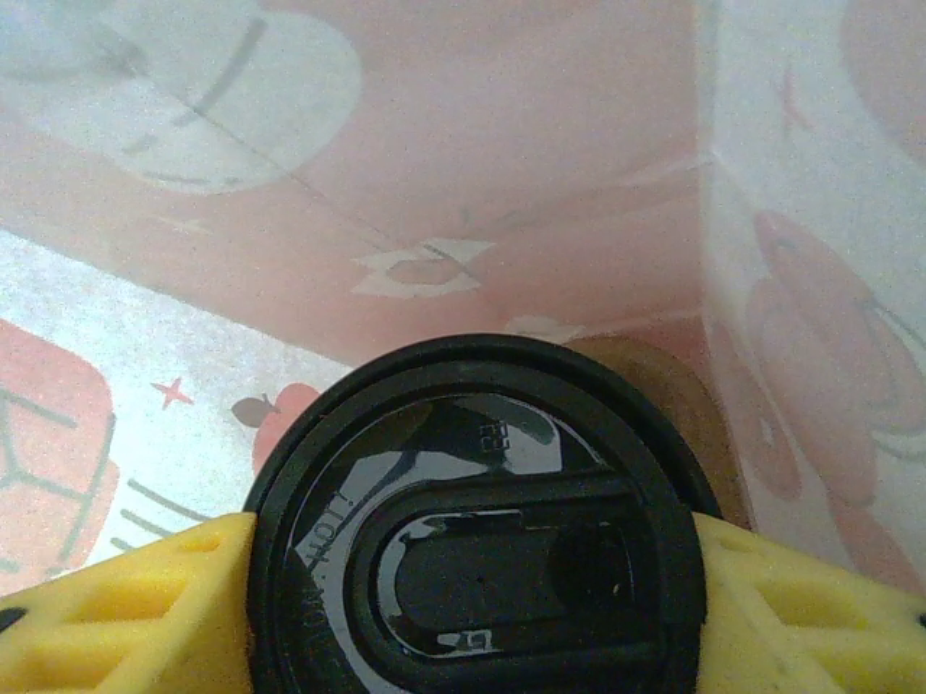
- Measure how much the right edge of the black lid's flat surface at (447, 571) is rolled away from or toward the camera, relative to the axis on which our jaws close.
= 7° toward the camera
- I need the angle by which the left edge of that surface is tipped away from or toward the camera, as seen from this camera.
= 9° away from the camera
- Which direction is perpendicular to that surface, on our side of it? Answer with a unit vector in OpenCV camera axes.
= [-0.13, -0.40, -0.91]
